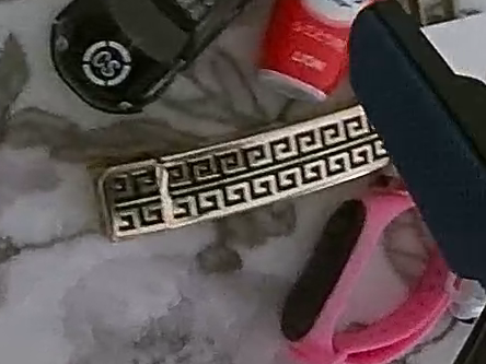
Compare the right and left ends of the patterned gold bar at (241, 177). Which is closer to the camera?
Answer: Left.
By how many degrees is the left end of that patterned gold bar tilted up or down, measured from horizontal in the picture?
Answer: Down by 15 degrees.
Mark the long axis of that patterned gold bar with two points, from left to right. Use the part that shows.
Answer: (99, 209) and (381, 133)
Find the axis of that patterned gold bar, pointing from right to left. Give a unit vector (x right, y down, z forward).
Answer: x=-0.93, y=0.24, z=-0.27
